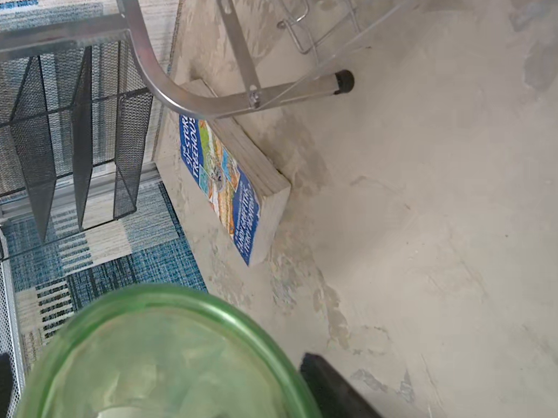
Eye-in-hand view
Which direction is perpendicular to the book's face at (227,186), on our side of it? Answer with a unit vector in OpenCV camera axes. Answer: [-0.82, 0.34, -0.45]
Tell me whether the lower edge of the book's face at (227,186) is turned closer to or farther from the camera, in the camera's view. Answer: farther
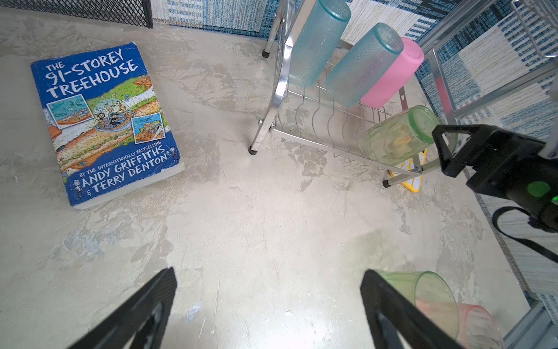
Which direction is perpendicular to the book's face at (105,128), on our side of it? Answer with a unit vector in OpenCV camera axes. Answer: [0.30, -0.29, -0.91]
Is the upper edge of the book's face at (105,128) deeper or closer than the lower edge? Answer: deeper
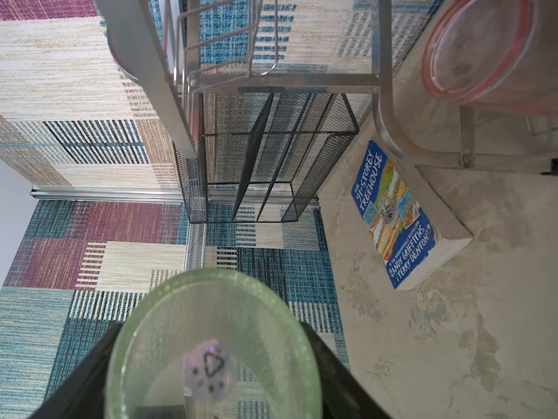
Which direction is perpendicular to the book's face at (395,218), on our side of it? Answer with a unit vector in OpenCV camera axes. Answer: [-0.99, 0.04, -0.15]
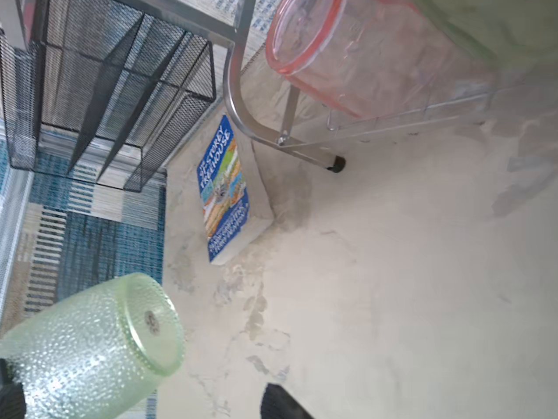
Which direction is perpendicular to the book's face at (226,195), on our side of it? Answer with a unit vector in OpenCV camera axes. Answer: [-0.79, -0.16, -0.59]
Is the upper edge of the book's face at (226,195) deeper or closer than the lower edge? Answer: deeper
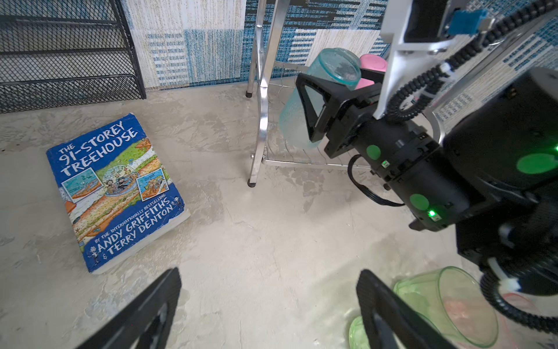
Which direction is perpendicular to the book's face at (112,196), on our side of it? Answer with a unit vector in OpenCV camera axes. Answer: [0.20, -0.45, -0.87]
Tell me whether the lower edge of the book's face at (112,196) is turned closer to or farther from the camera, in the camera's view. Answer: closer
